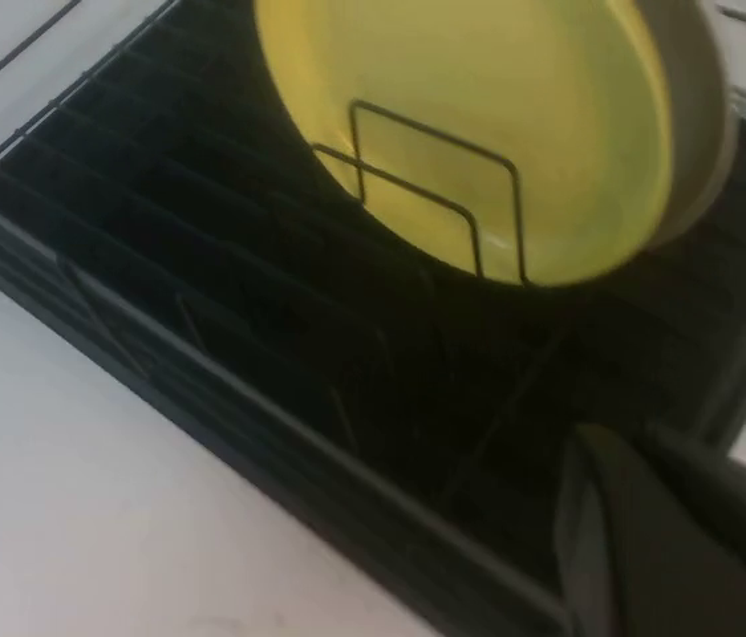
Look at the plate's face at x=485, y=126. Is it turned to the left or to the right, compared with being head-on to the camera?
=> Left
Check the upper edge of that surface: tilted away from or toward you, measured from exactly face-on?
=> Toward
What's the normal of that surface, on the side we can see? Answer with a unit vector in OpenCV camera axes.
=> (-0.61, 0.64, -0.47)
